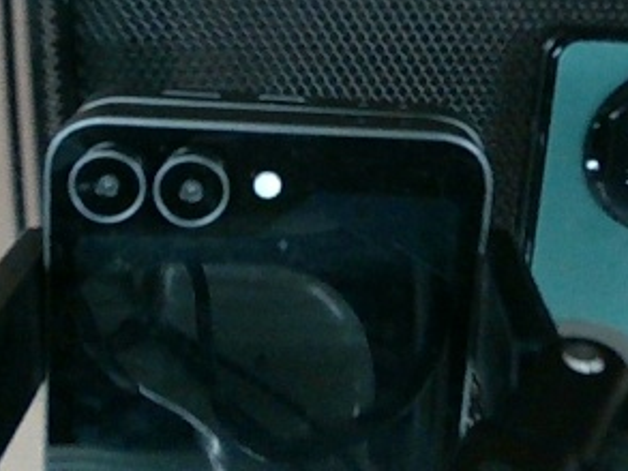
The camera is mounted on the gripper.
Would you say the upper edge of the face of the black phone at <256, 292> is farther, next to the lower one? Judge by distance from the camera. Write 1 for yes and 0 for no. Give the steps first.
Normal (right, down, forward): [-0.02, 0.44, -0.90]
Result: 0
